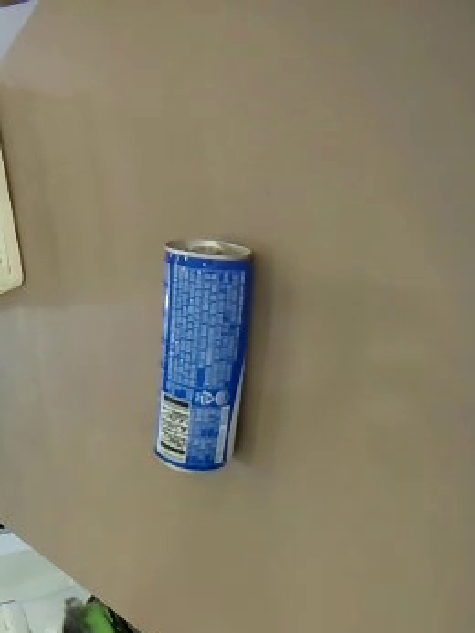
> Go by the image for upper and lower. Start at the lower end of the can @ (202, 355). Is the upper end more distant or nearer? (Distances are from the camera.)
nearer
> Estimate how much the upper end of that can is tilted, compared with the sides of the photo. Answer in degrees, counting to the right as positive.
3
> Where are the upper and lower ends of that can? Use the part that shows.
(205, 239) and (193, 471)
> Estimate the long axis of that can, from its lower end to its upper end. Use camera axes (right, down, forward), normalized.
(0.07, -0.97, -0.23)
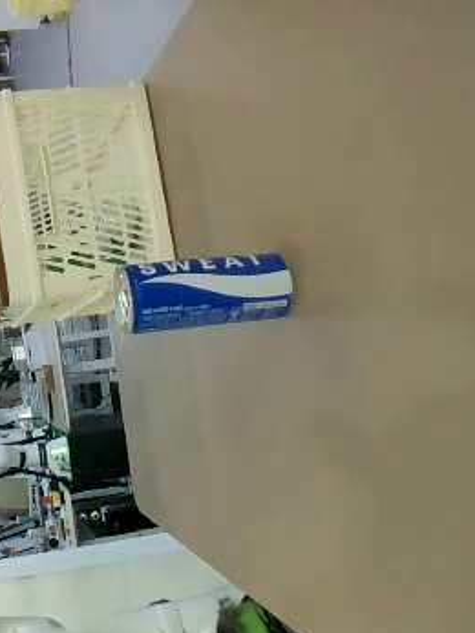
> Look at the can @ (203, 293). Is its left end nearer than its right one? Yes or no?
yes
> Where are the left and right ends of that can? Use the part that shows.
(115, 301) and (292, 286)
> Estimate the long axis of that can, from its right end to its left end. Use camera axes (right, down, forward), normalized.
(-0.93, 0.09, -0.36)
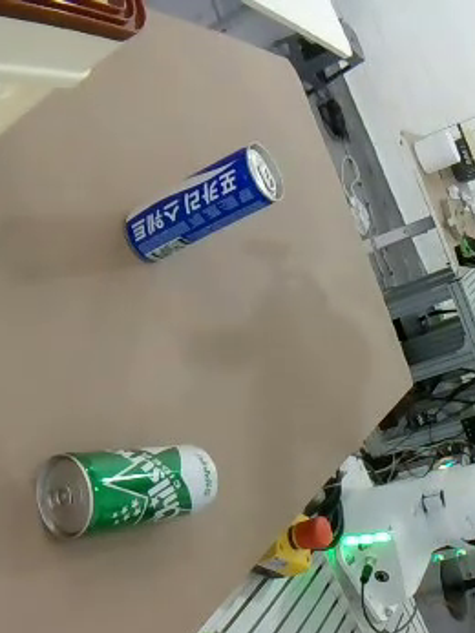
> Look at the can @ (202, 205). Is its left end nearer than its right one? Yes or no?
no
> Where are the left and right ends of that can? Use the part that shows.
(129, 245) and (276, 168)
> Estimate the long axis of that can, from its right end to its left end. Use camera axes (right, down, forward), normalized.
(-0.81, 0.34, 0.47)
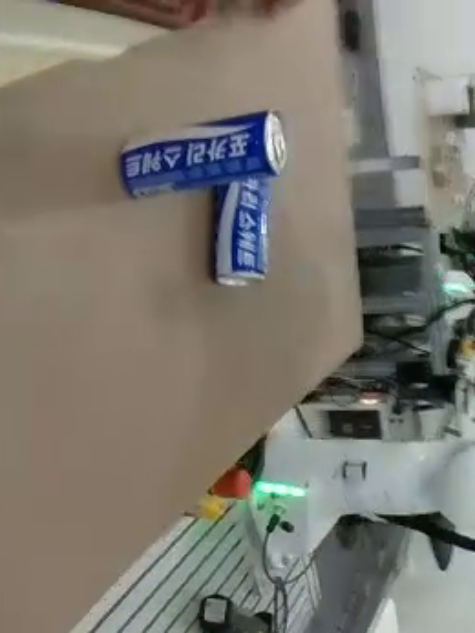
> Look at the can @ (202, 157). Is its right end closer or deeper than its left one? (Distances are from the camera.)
closer
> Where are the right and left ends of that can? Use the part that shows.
(285, 143) and (120, 174)
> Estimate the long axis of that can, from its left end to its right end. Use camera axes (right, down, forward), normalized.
(0.90, -0.06, -0.44)
